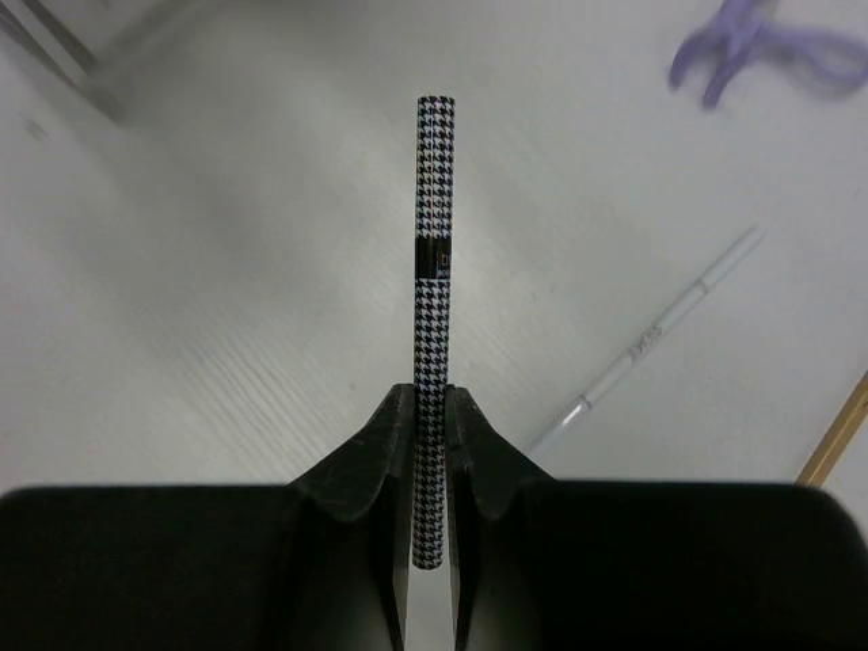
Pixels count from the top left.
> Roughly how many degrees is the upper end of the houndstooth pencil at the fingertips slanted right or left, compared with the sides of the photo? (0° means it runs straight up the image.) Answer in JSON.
{"direction": "right", "degrees": 1}
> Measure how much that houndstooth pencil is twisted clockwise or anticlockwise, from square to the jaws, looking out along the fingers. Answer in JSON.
{"direction": "clockwise", "degrees": 2}
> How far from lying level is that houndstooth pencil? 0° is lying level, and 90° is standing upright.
15°.
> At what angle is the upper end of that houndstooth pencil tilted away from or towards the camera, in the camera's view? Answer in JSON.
{"direction": "towards", "degrees": 8}
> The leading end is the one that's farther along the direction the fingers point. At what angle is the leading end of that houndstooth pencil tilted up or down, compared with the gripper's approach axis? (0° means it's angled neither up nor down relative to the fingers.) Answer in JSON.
{"direction": "up", "degrees": 47}
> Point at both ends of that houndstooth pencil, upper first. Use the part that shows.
(436, 96) and (427, 569)
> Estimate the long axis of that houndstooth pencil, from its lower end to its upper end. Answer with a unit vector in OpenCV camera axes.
[0.02, -0.99, -0.11]
